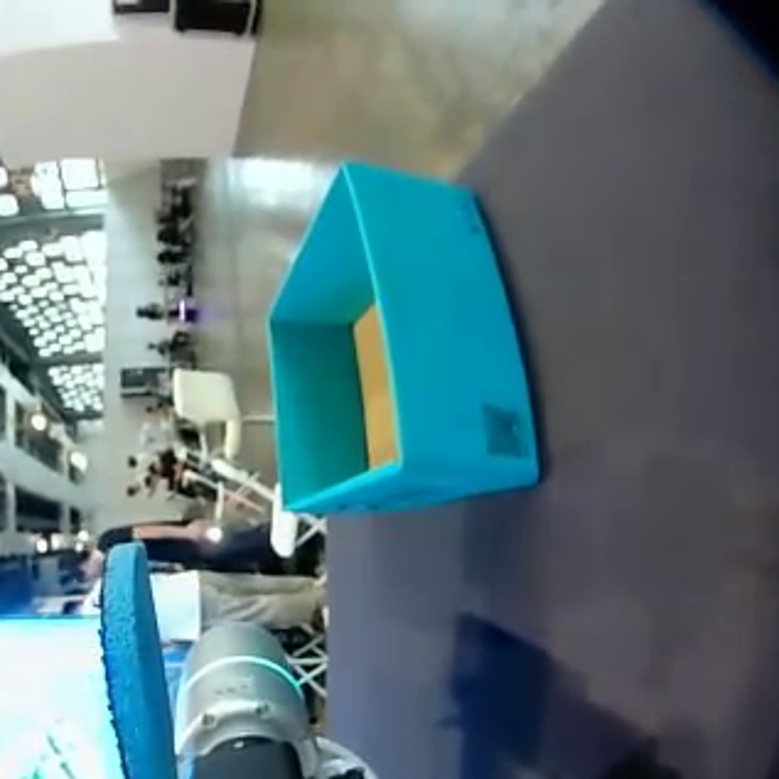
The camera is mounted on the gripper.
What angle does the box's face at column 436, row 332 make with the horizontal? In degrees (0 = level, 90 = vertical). 89°
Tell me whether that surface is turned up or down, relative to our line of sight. up
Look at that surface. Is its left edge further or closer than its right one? closer
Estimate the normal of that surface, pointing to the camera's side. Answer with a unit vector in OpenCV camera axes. [0.44, -0.32, -0.84]
